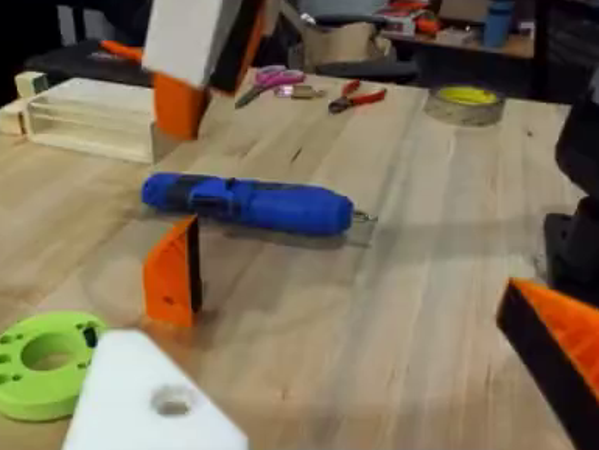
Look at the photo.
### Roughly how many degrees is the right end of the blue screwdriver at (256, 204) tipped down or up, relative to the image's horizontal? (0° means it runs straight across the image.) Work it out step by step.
Ends: right (370, 221); left (142, 188)
Result: Down by 8 deg.

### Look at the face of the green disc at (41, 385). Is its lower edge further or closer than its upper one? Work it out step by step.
Normal (right, down, forward): [0.06, -0.86, -0.50]
Result: Closer.

